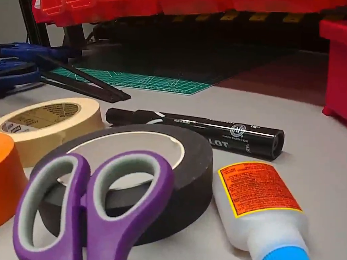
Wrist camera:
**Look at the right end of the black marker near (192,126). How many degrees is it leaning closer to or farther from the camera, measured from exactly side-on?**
35 degrees closer

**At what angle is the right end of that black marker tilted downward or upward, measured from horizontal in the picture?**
13 degrees down

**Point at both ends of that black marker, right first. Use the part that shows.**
(282,148) and (106,108)

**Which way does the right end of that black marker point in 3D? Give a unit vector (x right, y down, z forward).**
x=0.79, y=0.20, z=-0.58

